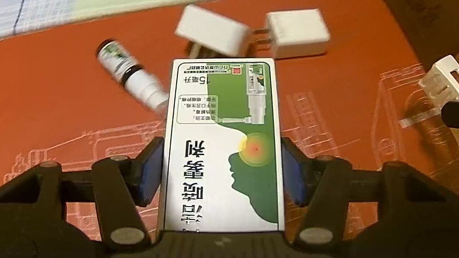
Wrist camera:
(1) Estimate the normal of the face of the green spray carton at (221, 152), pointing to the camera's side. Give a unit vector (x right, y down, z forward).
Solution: (-0.01, -0.39, -0.92)
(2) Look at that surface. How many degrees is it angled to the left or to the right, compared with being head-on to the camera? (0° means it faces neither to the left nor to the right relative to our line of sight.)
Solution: 2 degrees left
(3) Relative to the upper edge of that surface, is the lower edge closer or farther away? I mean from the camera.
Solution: closer
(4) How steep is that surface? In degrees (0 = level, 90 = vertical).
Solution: 4 degrees
